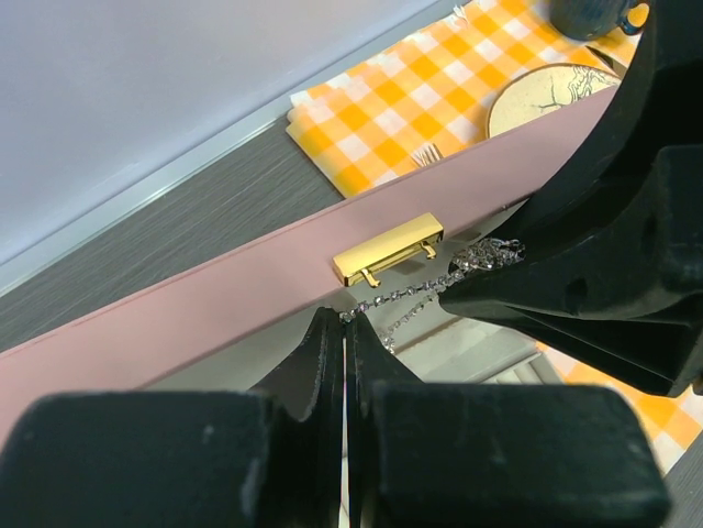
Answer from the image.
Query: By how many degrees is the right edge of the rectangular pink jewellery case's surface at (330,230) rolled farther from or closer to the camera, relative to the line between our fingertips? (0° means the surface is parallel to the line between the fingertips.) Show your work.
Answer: Normal (right, down, forward): [0.02, -0.40, -0.92]
Line between the fingertips: [1.00, 0.00, 0.01]
Result: Farther by 1 degree.
